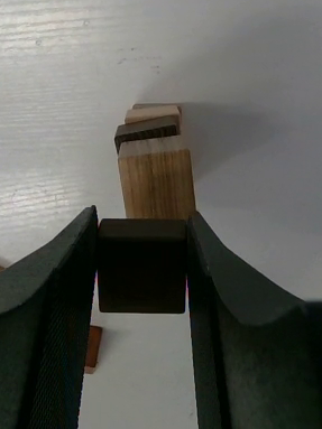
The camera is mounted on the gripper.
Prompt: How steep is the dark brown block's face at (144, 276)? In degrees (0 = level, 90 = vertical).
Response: 5°

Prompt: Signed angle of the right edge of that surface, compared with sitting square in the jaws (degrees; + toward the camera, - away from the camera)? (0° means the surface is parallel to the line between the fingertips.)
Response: 2

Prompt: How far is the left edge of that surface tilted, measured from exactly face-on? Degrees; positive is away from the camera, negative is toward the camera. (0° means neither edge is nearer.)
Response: 5

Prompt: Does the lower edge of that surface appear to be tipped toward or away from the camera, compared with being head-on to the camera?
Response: away from the camera

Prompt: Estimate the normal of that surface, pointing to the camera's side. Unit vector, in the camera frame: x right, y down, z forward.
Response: [-0.04, 0.43, -0.90]

